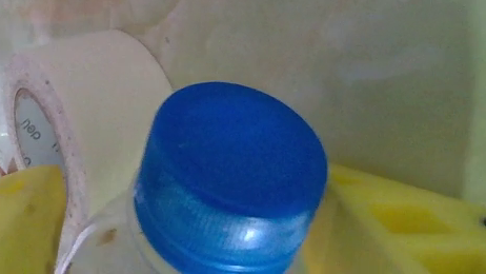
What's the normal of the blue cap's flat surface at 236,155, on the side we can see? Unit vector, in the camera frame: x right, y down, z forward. [0.22, -0.57, -0.80]
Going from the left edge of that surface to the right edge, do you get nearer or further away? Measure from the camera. further away
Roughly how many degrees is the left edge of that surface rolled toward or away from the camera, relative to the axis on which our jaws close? toward the camera by 7°
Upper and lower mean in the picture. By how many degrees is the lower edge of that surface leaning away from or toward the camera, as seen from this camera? toward the camera by 33°
